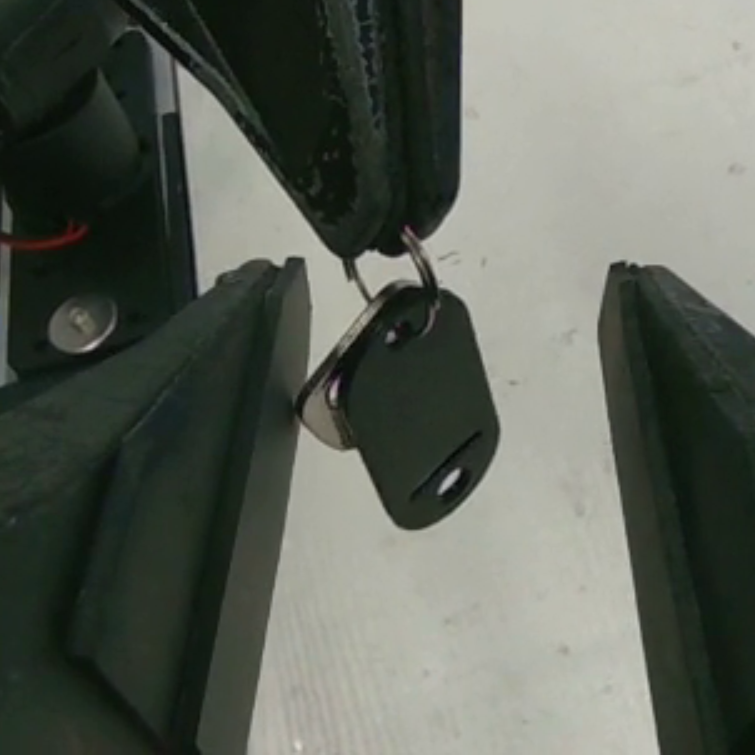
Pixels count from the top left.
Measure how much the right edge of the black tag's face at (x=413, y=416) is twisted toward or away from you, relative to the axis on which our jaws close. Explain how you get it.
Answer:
Normal (right, down, forward): (0.53, 0.37, -0.77)
Line between the fingertips: (1.00, 0.01, -0.08)
Result: away by 36°
